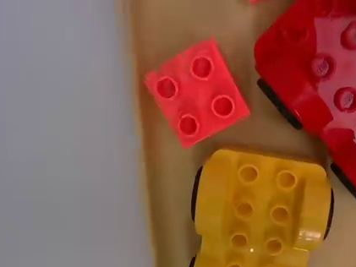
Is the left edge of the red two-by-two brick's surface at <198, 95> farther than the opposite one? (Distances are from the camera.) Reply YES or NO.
YES
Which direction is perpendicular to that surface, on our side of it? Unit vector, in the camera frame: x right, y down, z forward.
x=-0.34, y=0.16, z=-0.93
